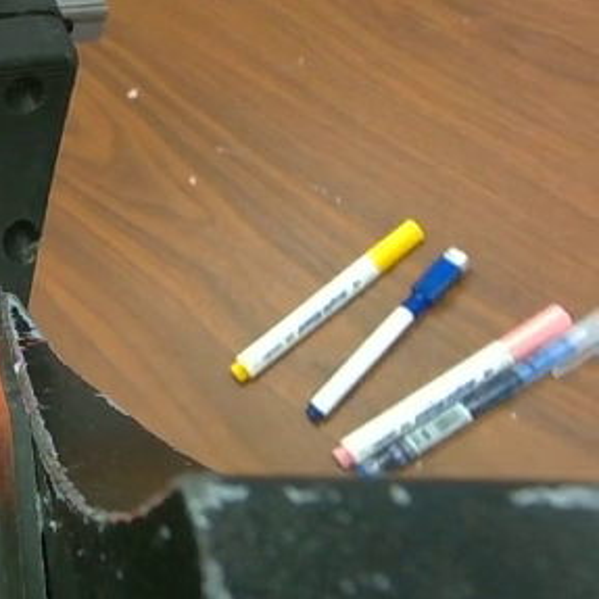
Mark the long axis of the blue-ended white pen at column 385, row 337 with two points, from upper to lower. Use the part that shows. column 464, row 253 and column 309, row 418
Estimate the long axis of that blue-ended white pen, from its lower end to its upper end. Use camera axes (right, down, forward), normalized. [0.65, -0.74, 0.15]
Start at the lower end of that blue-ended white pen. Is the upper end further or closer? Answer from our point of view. further
